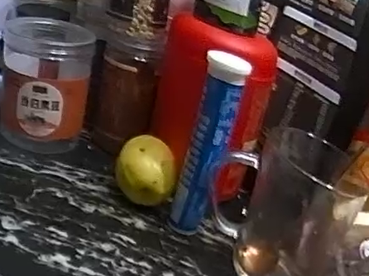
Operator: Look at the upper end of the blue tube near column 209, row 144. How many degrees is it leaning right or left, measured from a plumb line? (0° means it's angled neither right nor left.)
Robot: 0°
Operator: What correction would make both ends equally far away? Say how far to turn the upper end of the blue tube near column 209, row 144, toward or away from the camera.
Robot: turn it 22° away from the camera
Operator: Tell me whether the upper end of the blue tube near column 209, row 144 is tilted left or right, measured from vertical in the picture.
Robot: right
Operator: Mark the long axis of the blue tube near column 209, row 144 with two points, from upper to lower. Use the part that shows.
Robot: column 232, row 54 and column 179, row 232
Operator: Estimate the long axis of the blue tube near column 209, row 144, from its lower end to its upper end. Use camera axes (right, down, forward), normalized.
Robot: x=0.28, y=-0.88, z=-0.37
